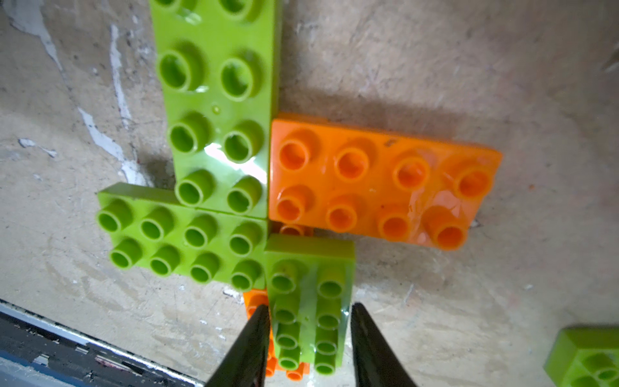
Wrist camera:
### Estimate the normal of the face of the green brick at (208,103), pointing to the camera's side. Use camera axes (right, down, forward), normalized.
[-0.11, 0.42, -0.90]

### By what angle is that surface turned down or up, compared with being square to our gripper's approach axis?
1 degree up

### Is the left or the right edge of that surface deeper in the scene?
the left edge

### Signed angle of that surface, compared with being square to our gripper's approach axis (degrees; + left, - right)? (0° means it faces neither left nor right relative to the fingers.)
6

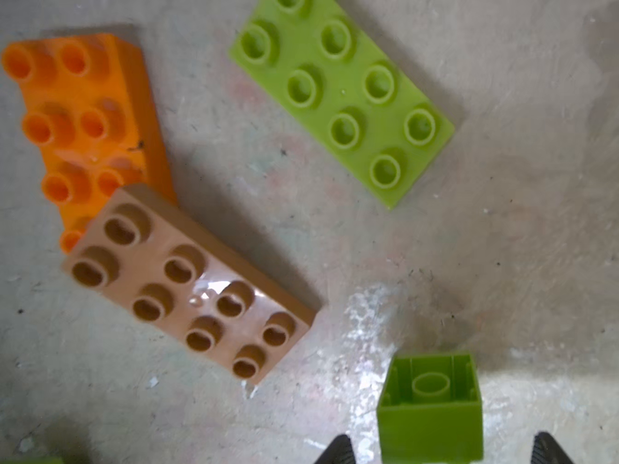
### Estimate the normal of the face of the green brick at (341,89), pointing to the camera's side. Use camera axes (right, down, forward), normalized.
[-0.40, 0.13, -0.91]

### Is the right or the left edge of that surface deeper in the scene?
the left edge

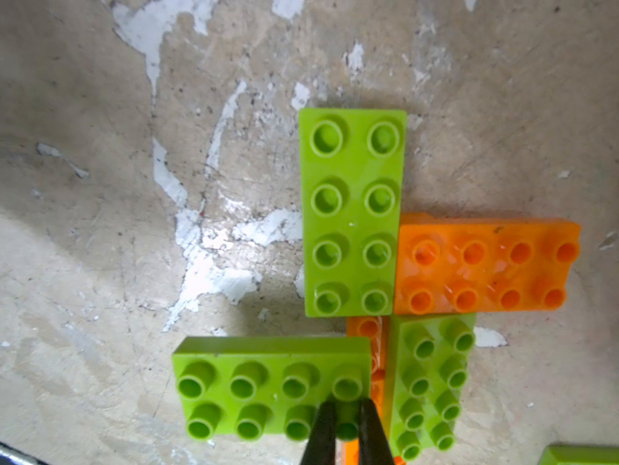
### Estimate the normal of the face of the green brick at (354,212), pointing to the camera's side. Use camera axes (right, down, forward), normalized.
[-0.02, 0.24, -0.97]

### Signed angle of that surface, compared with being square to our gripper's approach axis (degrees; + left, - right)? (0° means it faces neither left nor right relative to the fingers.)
-6

